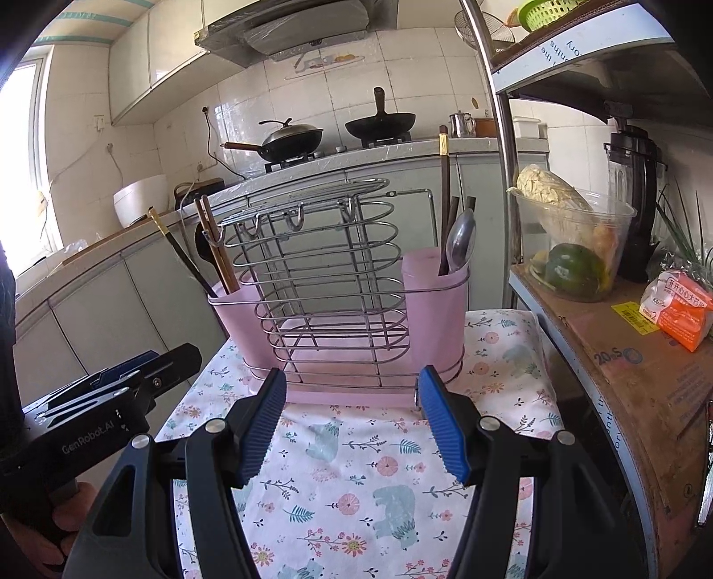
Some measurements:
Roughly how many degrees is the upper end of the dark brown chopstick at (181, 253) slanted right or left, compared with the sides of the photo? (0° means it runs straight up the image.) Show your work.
Ends: upper (149, 207); lower (215, 297)
Result: 37 degrees left.

